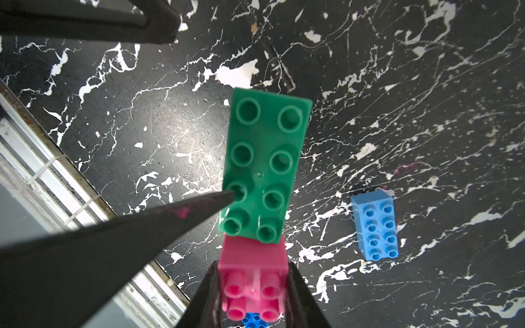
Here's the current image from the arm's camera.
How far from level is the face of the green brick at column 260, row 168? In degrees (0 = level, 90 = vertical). 0 degrees
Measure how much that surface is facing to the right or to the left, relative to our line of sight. 4 degrees left
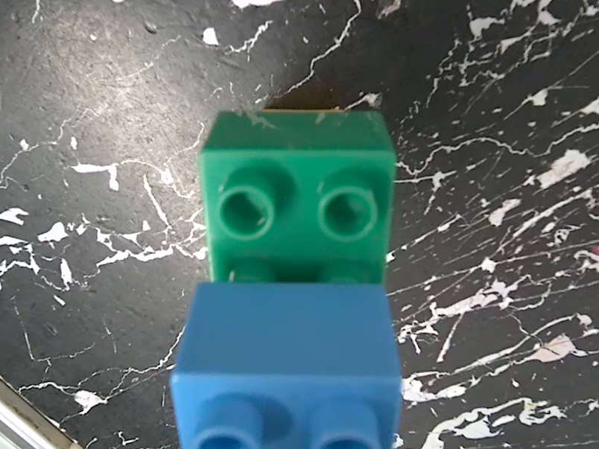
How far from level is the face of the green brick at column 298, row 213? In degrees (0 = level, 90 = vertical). 6 degrees
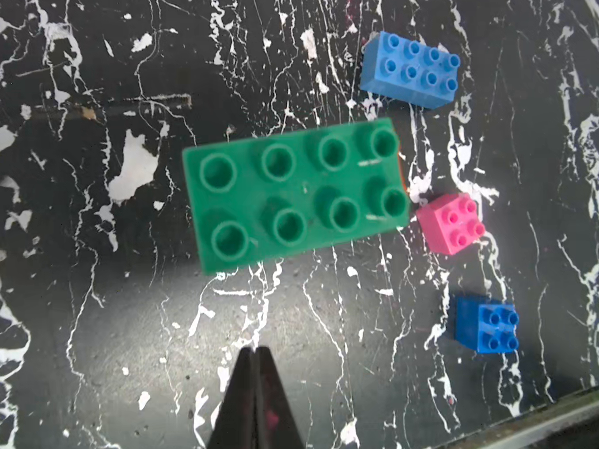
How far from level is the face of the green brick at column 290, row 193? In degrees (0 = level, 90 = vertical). 2 degrees
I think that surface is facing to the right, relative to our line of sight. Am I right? yes
